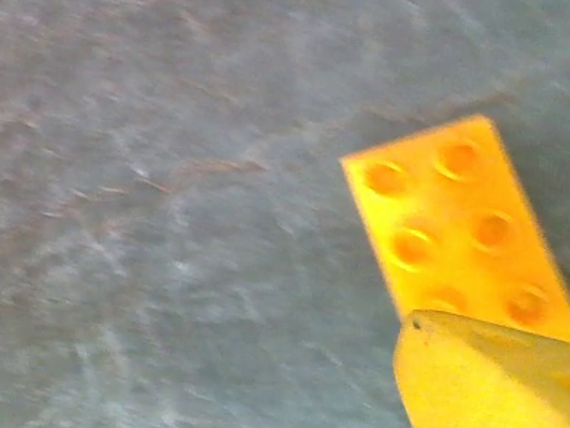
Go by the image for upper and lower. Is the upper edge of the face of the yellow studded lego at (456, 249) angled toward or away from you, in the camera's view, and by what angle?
7° toward.
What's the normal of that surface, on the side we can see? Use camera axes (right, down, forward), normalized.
x=-0.22, y=0.08, z=-0.97
